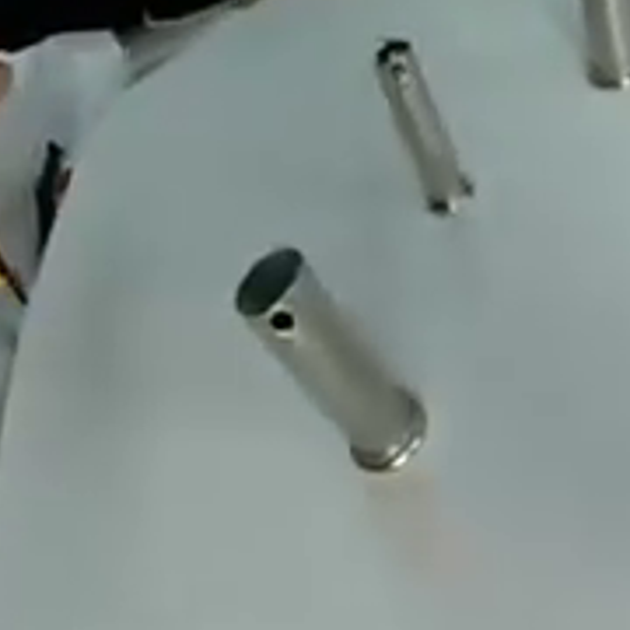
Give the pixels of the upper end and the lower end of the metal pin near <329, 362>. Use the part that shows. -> <255, 265> and <409, 455>
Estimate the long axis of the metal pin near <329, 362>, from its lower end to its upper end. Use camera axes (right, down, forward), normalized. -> [-0.51, -0.62, -0.60]
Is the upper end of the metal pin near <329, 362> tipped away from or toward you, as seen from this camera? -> Toward.
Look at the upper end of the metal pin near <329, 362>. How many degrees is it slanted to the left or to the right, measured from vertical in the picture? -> Left by 39°.
